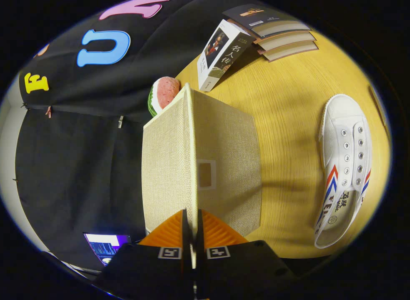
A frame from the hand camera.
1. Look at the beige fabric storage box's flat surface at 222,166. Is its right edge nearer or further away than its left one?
further away
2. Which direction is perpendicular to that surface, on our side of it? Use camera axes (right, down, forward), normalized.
[0.67, -0.17, -0.72]
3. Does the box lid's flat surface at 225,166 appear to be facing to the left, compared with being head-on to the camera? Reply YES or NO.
NO
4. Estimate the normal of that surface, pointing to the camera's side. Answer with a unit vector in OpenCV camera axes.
[0.67, -0.17, -0.72]
